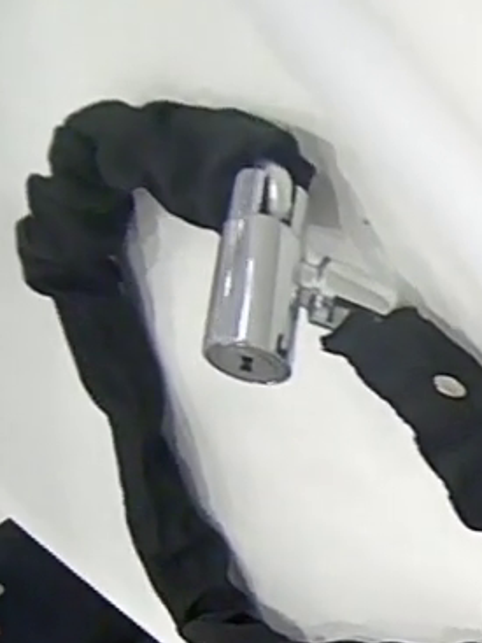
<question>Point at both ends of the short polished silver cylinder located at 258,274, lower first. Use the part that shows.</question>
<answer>241,379 and 277,165</answer>
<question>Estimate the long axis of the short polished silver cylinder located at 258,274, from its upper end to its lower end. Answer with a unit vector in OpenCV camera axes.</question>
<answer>(-0.20, 0.85, -0.49)</answer>
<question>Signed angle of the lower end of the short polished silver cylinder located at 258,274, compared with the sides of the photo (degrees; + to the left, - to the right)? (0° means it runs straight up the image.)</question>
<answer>9</answer>
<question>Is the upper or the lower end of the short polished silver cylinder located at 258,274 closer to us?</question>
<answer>lower</answer>
